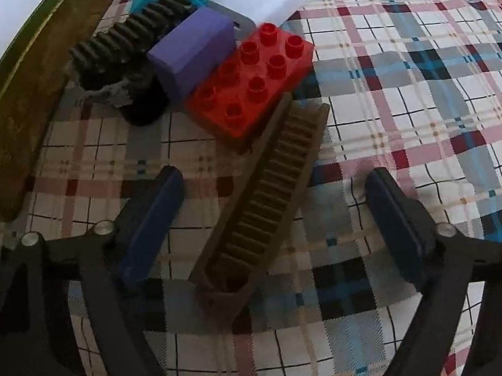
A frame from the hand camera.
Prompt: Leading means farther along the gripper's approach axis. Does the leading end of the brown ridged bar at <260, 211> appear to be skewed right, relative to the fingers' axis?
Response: yes

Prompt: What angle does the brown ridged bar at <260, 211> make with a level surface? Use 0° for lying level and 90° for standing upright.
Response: 2°

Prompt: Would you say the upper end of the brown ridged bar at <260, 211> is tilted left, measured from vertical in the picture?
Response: no

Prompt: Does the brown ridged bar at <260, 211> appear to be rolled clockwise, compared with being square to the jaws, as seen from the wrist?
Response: yes

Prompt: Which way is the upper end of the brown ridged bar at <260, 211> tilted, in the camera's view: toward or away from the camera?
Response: away

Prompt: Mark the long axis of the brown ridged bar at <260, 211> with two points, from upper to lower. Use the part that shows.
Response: <312, 98> and <203, 320>

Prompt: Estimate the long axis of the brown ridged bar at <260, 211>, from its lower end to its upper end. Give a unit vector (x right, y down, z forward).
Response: (0.44, -0.87, 0.22)

